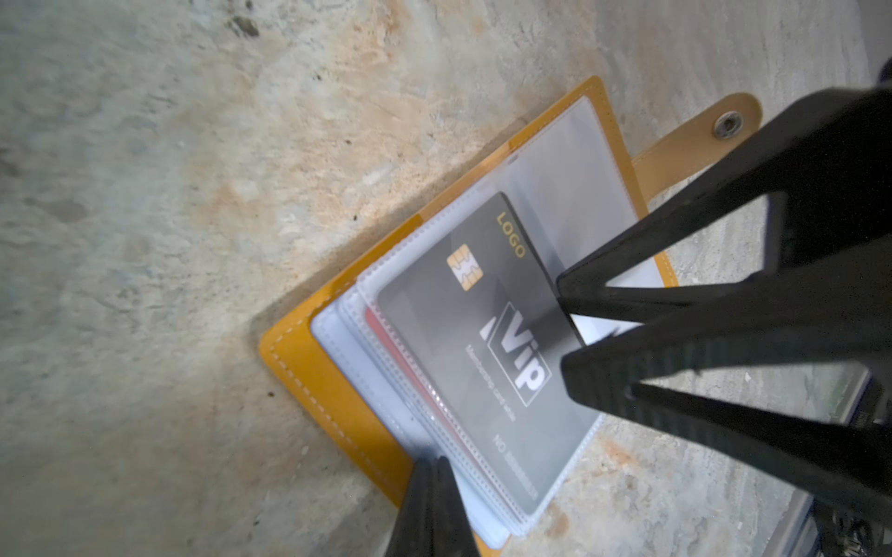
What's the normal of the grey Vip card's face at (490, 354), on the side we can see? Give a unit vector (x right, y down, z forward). (0.48, -0.09, -0.87)
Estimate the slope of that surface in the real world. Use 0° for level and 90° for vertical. 1 degree
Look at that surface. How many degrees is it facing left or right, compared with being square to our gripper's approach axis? right by 28 degrees
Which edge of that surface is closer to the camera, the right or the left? the left edge
